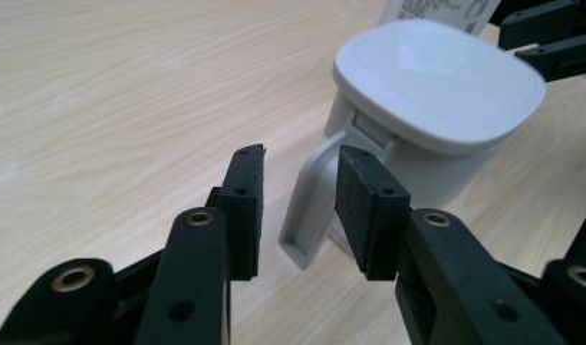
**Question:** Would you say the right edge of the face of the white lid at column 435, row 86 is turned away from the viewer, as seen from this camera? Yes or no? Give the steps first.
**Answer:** Normal (right, down, forward): [0.13, -0.61, -0.78]
Result: yes

